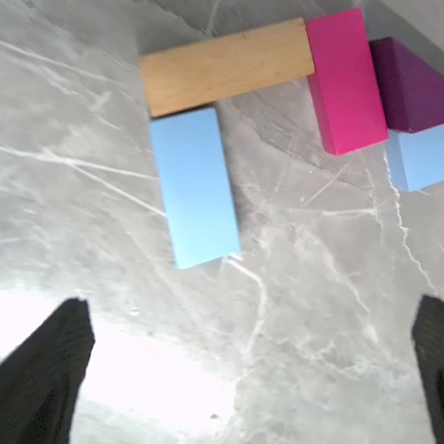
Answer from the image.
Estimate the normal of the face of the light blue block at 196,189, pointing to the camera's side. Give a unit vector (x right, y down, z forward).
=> (0.12, 0.28, -0.95)
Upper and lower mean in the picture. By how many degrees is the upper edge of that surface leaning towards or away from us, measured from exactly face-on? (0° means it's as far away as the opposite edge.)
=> 12 deg towards
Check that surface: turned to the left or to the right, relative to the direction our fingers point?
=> Right
